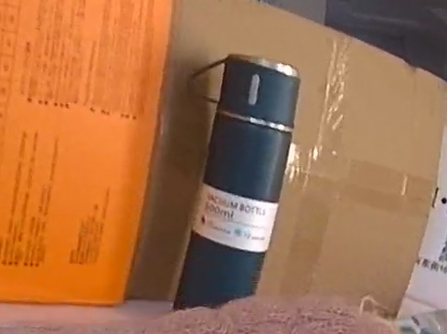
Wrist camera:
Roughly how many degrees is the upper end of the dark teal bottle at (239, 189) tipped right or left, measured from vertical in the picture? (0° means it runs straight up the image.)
11 degrees right
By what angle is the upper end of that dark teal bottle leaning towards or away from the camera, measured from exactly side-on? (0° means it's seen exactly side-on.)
6 degrees towards
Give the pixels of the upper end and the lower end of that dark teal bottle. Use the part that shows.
(260, 57) and (210, 319)
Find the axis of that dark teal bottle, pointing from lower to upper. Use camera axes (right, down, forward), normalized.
(0.20, -0.98, -0.08)
